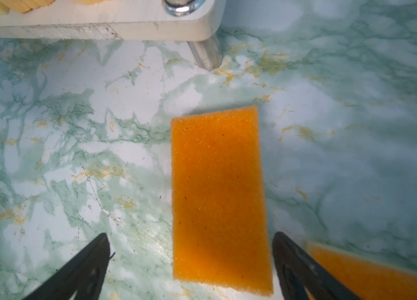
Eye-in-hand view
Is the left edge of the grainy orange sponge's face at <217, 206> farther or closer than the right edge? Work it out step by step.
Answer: Normal (right, down, forward): (-0.24, -0.09, -0.97)
Result: farther
